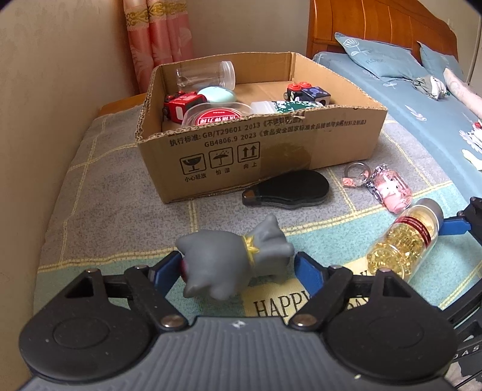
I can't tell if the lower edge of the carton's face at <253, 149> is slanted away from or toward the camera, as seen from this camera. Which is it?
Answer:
Away from the camera.
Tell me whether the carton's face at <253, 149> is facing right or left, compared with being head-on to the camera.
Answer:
Right.
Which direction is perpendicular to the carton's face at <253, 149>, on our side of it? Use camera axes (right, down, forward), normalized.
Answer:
x=0.28, y=0.73, z=-0.63
